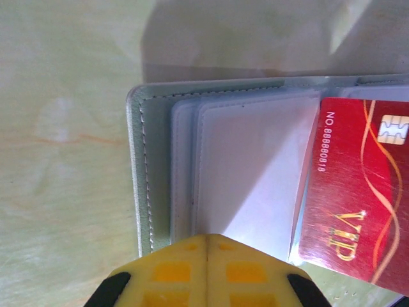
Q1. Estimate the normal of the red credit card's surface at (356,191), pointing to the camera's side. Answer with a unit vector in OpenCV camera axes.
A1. (-0.63, 0.24, -0.73)

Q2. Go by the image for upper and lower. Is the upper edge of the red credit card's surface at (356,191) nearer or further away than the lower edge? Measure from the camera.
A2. nearer

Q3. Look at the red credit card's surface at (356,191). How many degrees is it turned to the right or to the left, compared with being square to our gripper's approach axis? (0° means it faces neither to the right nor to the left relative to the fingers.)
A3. left by 39 deg

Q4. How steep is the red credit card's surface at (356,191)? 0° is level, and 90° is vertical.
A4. 68 deg

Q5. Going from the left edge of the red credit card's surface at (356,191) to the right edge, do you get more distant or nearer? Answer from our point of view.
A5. nearer

